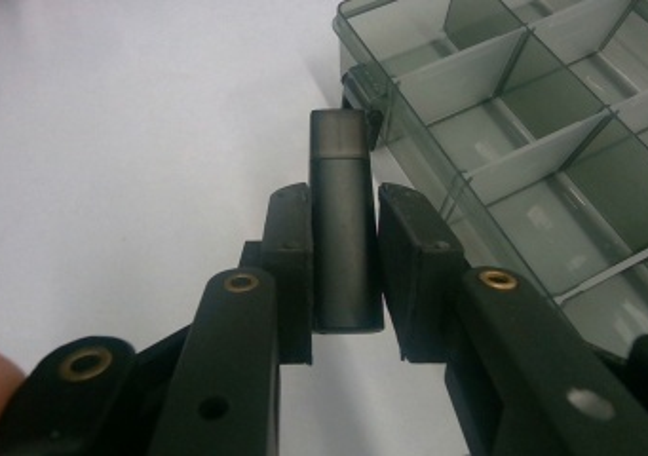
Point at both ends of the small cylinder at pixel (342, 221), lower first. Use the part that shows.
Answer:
(350, 332) and (334, 109)
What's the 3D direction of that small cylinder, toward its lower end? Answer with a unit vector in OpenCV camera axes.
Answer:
[0.04, 0.90, -0.44]
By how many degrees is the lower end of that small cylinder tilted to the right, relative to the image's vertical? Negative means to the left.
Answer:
4
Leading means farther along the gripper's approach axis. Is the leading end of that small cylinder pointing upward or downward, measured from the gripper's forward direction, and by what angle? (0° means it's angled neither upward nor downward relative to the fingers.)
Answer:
46° upward
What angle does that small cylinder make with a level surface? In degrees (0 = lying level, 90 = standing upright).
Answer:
2°
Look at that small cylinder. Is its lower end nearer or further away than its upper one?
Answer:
nearer
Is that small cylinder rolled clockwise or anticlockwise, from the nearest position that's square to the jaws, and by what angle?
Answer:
3° anticlockwise
